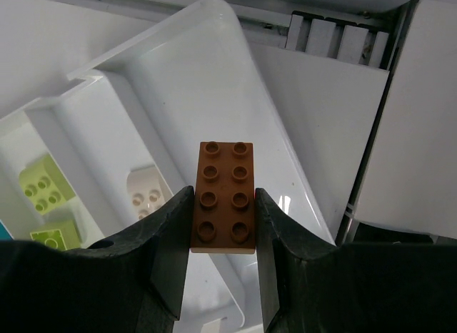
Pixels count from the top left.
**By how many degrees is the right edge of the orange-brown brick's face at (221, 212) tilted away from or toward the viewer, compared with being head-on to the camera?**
3° toward the viewer

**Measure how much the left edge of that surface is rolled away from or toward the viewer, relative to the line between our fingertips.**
0°

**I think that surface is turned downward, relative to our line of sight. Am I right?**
nope

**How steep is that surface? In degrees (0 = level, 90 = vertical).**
45°

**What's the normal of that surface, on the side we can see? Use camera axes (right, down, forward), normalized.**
x=-0.02, y=-0.53, z=-0.85

